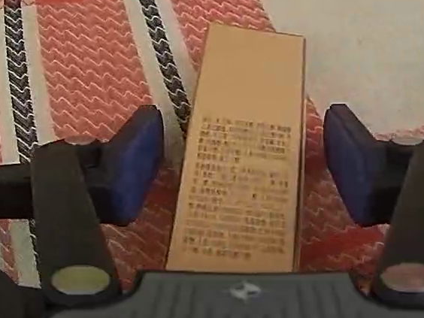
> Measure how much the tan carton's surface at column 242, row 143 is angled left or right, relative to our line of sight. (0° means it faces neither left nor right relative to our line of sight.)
Right by 6°
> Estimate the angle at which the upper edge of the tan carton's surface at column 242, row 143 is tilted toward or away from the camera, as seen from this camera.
Away from the camera by 31°
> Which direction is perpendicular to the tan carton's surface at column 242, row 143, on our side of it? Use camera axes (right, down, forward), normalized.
x=0.04, y=-0.49, z=-0.87
